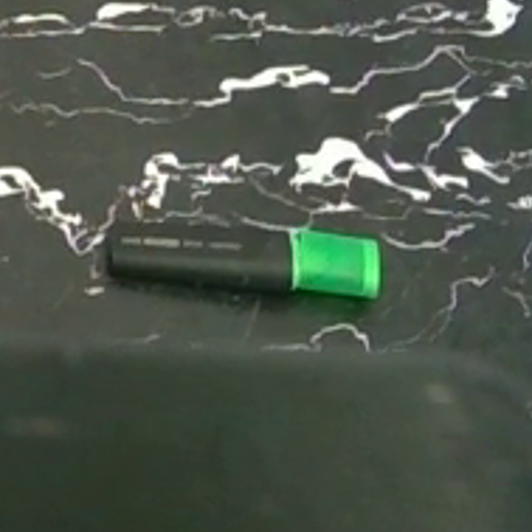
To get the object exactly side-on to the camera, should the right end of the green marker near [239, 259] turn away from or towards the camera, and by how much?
Turn it 2° away from the camera
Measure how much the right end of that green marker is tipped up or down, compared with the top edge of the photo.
4° down
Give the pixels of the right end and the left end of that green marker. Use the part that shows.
[378, 268] and [107, 250]
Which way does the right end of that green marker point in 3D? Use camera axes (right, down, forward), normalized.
[1.00, 0.04, -0.01]
